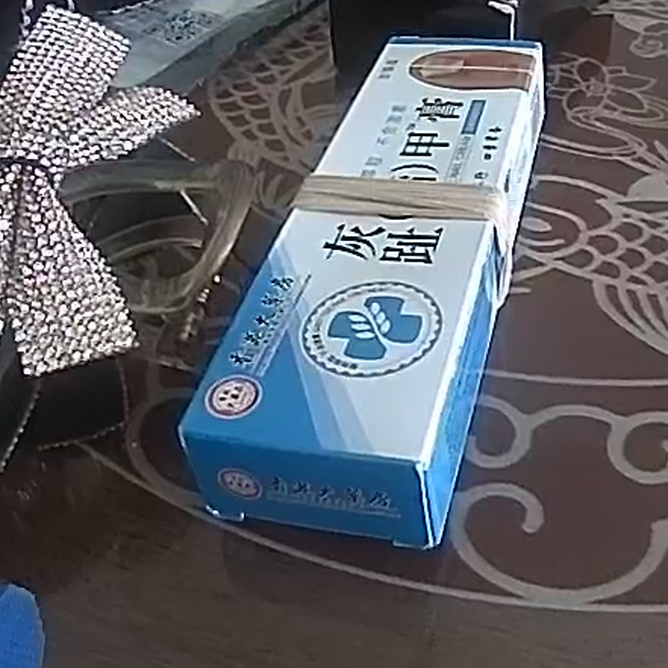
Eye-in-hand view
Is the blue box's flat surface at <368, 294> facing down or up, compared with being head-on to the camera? up
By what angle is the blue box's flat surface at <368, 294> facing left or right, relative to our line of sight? 10 degrees left
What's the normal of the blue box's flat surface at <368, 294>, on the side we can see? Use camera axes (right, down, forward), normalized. [-0.14, -0.73, -0.67]
